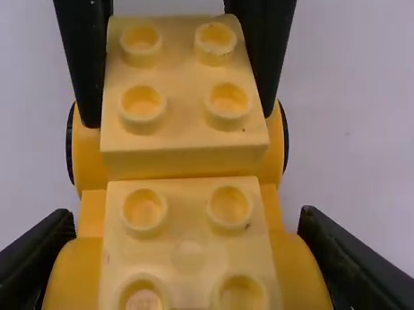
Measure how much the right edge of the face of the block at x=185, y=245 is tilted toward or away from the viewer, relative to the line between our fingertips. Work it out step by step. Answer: Normal (right, down, forward): (0.08, -0.45, -0.89)
Line between the fingertips: (1.00, -0.01, 0.05)
Result: 2 degrees away
